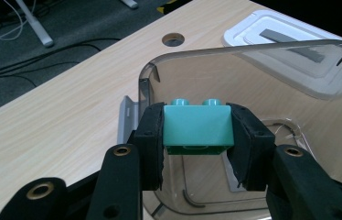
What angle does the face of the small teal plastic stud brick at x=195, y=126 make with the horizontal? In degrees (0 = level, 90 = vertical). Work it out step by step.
Normal (right, down, forward): (-0.04, -0.32, -0.95)
Up: (-0.07, -0.57, -0.82)
Result: 16 degrees.
